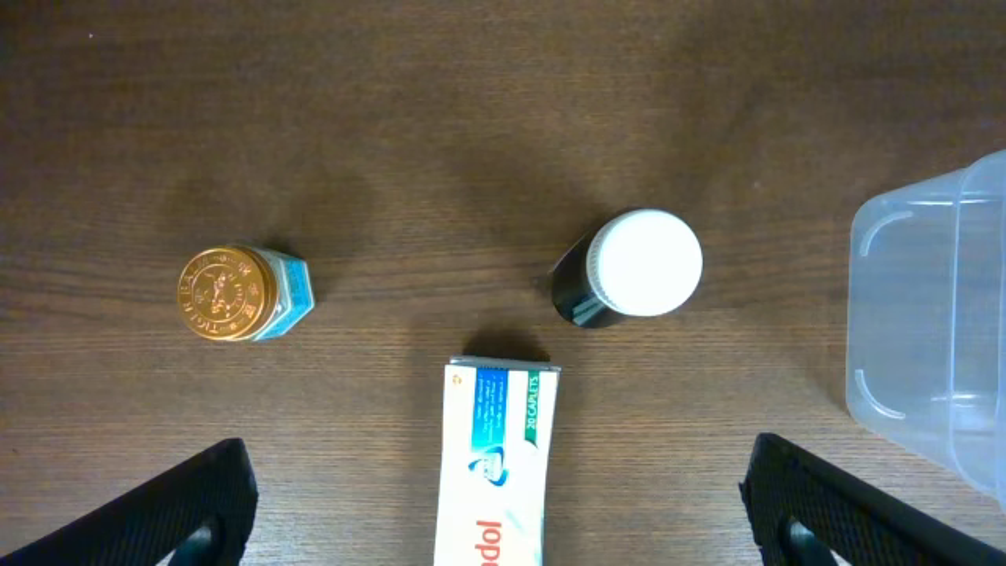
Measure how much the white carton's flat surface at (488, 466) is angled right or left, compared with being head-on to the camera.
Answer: left by 4°
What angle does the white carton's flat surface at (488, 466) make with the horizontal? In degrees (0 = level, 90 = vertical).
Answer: 1°
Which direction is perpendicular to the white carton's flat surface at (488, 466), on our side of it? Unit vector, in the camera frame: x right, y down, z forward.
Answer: x=-0.04, y=-0.02, z=-1.00
